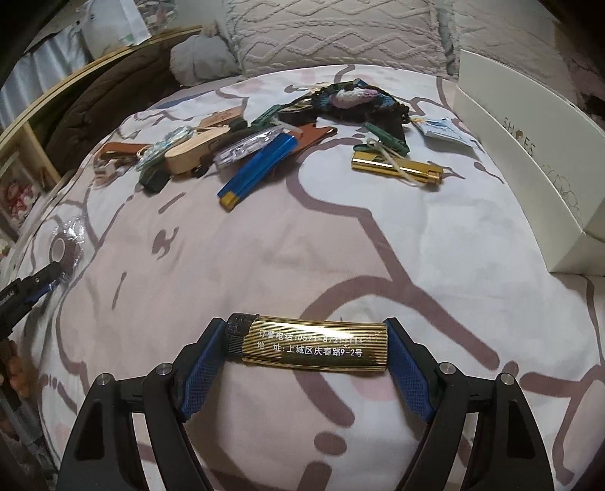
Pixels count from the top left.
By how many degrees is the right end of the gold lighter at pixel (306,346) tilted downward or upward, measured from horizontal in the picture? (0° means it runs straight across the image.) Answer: down by 6°
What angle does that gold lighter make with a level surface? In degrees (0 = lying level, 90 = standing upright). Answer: 3°
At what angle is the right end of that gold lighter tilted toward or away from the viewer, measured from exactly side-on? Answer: toward by 7°
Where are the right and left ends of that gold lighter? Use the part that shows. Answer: (389,351) and (225,333)
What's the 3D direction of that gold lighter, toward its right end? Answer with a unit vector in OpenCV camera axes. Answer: x=0.99, y=0.05, z=-0.16
